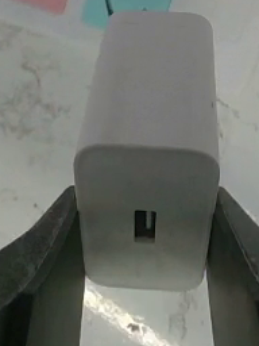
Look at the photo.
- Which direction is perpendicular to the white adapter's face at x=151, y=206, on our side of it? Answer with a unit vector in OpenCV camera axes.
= [-0.10, 0.63, -0.77]
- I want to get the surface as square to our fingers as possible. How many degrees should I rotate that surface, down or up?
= Turn it down by 16 degrees
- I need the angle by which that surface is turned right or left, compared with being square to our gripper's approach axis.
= Left by 4 degrees
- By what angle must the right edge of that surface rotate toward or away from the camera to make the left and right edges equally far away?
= Turn it away from the camera by 5 degrees
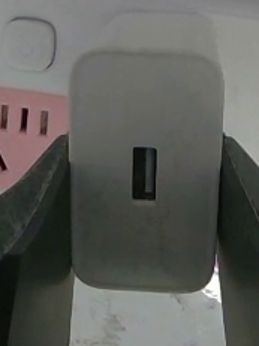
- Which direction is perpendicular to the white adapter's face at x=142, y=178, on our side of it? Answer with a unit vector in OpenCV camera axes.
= [-0.07, 0.34, -0.94]
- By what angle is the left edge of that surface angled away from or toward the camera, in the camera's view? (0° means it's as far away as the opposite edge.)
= Away by 3 degrees
